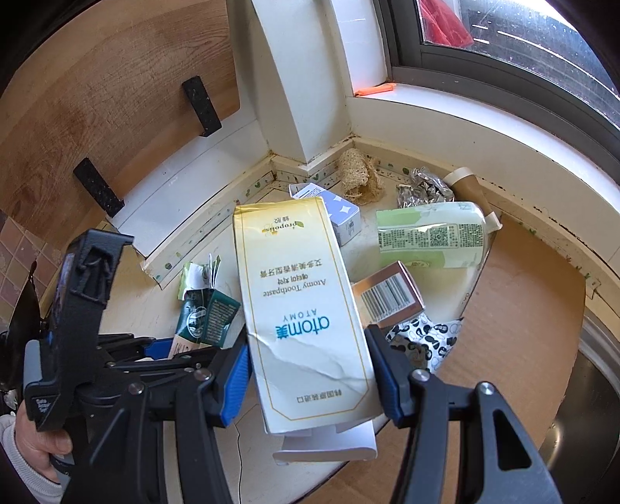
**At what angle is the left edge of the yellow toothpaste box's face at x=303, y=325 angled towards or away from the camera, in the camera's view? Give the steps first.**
Normal (right, down, forward): (-0.04, -0.46, -0.89)
Result: 4° away.

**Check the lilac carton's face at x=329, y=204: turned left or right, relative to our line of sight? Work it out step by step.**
Normal (right, down, forward): (-0.25, -0.58, -0.78)
Result: Left.

